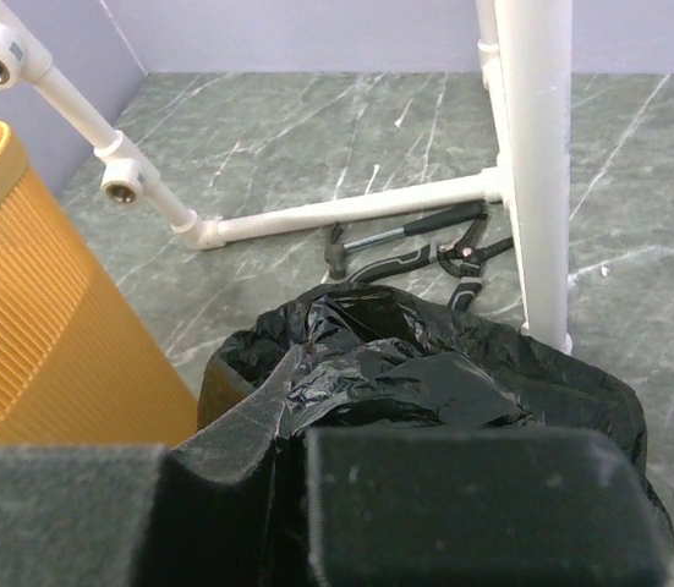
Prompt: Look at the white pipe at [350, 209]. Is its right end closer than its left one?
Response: Yes.

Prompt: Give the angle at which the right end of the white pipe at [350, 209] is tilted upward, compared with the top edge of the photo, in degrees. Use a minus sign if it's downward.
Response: 10

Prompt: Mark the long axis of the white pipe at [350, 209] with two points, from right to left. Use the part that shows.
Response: [496, 185] and [208, 233]

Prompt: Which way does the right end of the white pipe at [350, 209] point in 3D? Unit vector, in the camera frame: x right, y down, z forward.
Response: [0.94, -0.11, -0.31]

